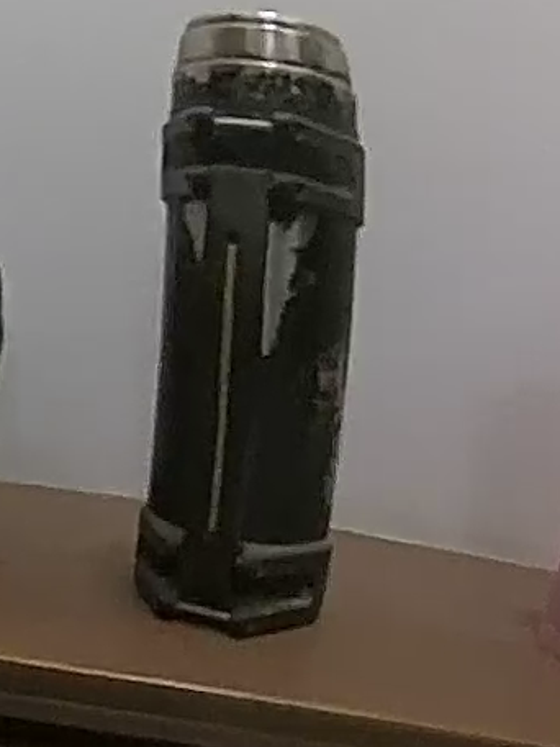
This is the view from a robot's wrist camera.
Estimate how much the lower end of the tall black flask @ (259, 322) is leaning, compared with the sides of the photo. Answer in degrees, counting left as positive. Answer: 5
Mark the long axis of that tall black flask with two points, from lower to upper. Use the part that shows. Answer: (220, 630) and (270, 14)
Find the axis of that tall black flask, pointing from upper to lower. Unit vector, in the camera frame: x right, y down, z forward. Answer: x=-0.14, y=0.99, z=0.03
